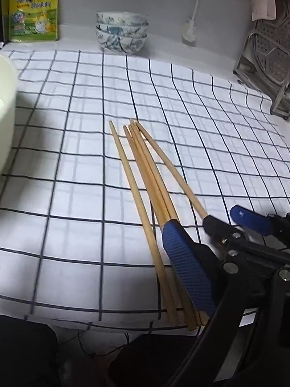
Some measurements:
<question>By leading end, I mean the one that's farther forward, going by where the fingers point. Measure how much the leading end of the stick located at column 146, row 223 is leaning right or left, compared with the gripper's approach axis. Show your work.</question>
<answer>Ends: upper column 109, row 121; lower column 174, row 326
Axis, lower to upper (right, down, forward): [-0.31, -0.82, 0.48]
Fingers: [-0.29, -0.41, 0.86]
Result: Left by 9°</answer>
